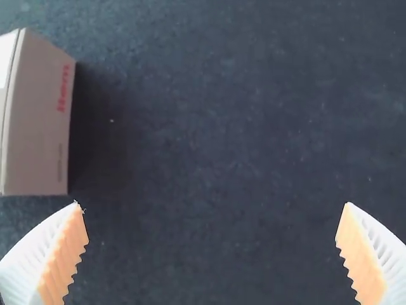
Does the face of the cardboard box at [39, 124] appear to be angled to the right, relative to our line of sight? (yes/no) yes
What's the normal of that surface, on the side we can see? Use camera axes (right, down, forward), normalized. [0.98, -0.02, -0.18]
